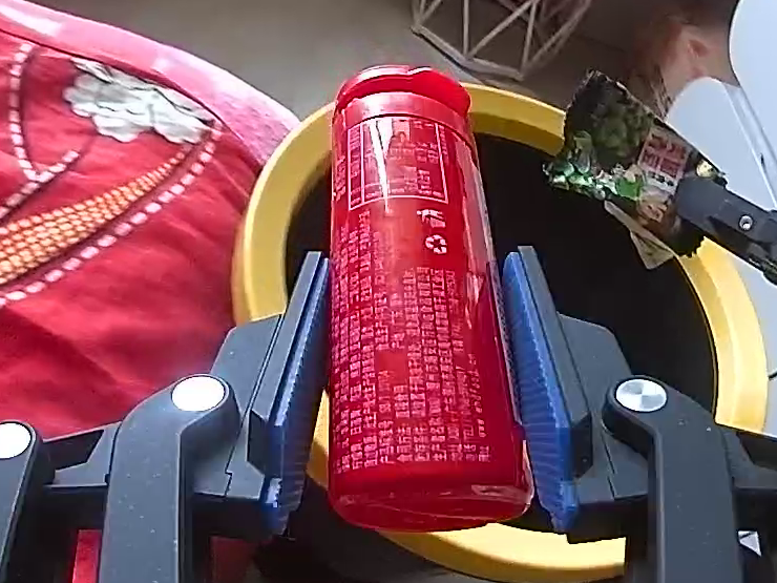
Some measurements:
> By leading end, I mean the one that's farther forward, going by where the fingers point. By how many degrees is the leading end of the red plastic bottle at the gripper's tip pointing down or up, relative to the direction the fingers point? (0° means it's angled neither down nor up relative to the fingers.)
30 deg up.
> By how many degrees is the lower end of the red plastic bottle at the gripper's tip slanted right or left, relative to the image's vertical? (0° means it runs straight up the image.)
4 deg right.
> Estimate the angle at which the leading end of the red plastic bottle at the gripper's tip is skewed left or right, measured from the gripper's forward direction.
4 deg left.
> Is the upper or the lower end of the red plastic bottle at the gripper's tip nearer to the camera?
The lower end.
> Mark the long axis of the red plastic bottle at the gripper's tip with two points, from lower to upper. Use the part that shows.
(431, 532) and (397, 66)
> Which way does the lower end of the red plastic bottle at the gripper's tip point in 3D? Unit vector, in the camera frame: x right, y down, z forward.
x=0.04, y=0.87, z=-0.49
